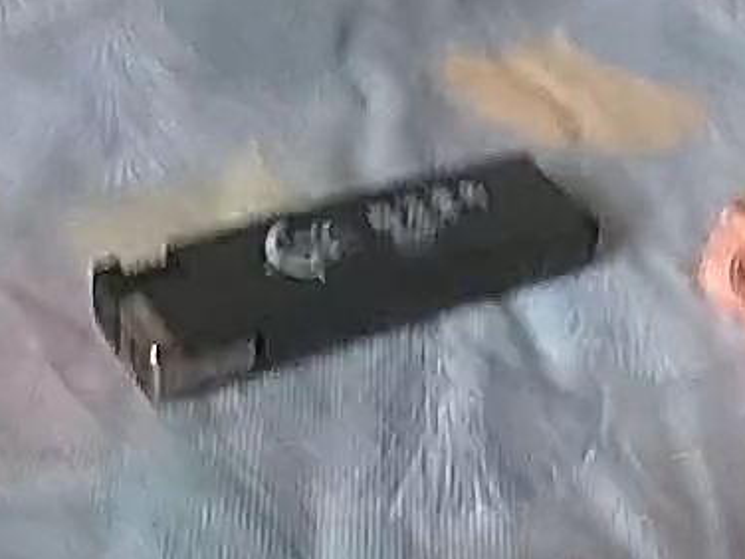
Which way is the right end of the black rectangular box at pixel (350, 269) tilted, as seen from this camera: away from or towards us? Away
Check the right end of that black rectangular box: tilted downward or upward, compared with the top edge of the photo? Up
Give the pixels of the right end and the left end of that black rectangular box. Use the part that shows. (600, 198) and (103, 349)
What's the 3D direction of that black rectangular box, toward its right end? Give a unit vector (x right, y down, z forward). [0.85, -0.26, 0.46]
